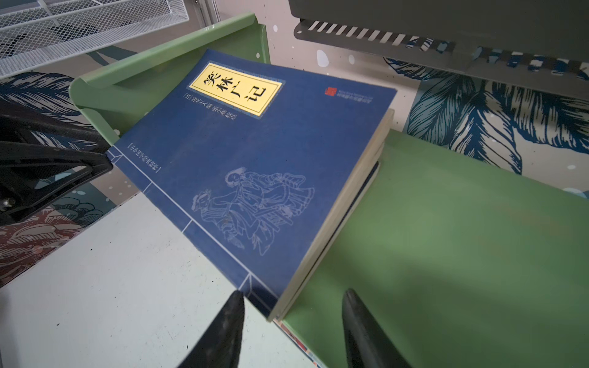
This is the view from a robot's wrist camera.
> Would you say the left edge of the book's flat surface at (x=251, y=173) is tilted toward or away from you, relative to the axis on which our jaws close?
Away from me
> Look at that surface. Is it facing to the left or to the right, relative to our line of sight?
To the left
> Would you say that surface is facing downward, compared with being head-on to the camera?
No
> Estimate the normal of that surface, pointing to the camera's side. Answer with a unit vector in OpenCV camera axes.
[-0.26, -0.43, -0.86]
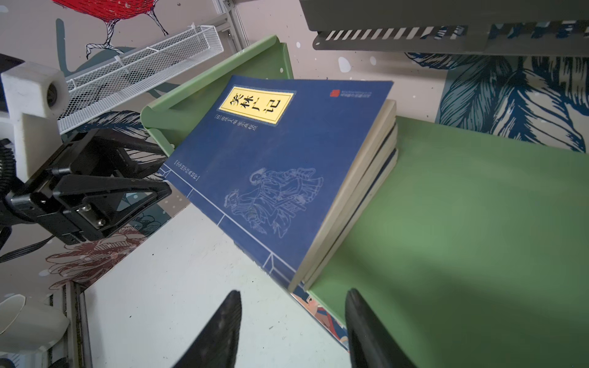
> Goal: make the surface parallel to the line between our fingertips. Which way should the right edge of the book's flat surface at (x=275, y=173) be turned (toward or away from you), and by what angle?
Turn it away from me by 26 degrees
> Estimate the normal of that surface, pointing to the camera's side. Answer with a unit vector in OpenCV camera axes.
[-0.43, -0.43, -0.80]
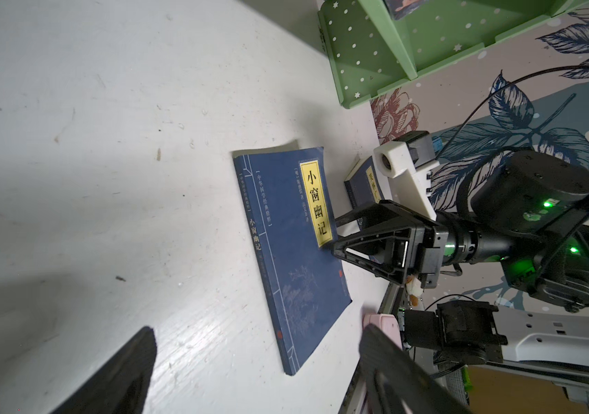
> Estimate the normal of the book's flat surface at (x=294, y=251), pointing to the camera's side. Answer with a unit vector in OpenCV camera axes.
[0.79, -0.13, -0.61]
